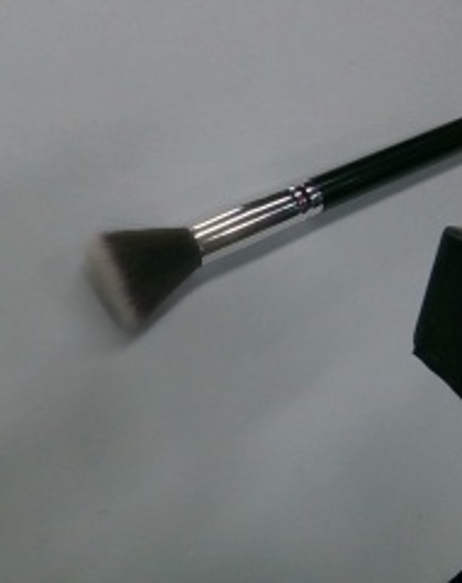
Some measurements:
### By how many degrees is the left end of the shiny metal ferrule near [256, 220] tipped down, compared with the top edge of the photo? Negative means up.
25

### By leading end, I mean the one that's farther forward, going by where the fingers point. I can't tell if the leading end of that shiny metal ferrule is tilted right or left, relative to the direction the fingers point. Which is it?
Right.

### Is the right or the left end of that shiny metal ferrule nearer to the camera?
The left end.

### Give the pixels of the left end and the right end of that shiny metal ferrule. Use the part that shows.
[196, 248] and [320, 191]

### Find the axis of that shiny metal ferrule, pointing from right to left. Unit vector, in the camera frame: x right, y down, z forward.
x=-0.84, y=0.41, z=-0.36

